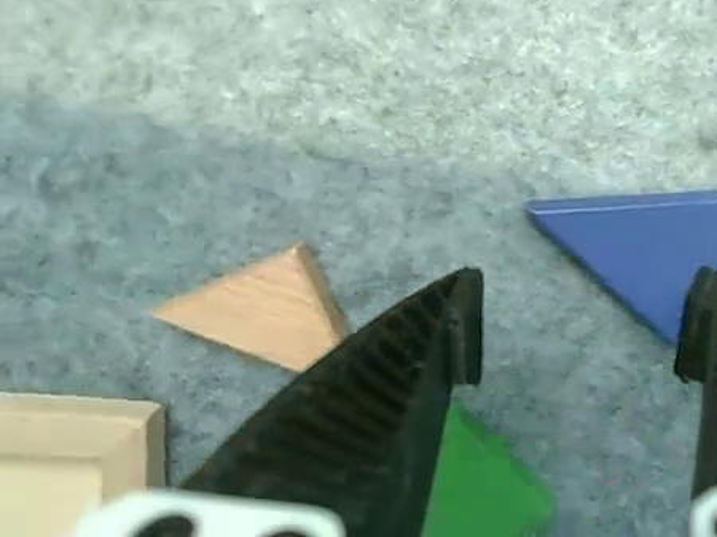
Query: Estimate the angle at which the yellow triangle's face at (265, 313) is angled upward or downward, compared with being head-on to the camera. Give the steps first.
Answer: Normal (right, down, forward): [-0.19, 0.23, -0.95]
Result: 17° downward
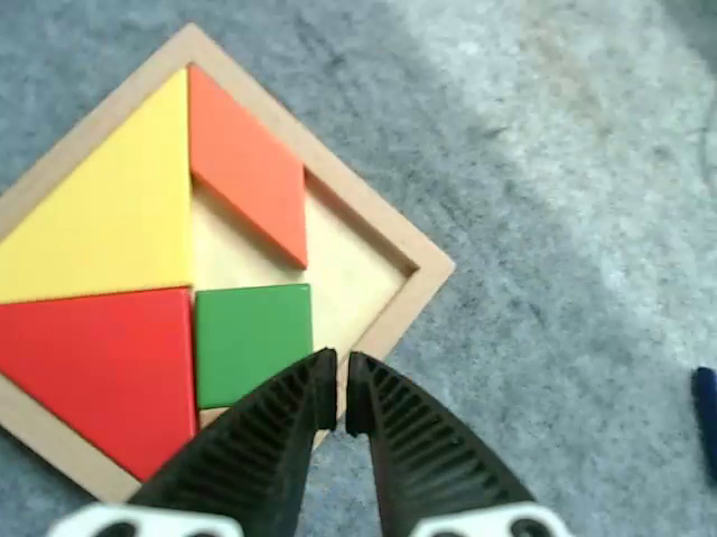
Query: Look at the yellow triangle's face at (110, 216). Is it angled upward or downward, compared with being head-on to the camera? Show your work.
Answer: Normal (right, down, forward): [0.17, -0.10, -0.98]
Result: upward
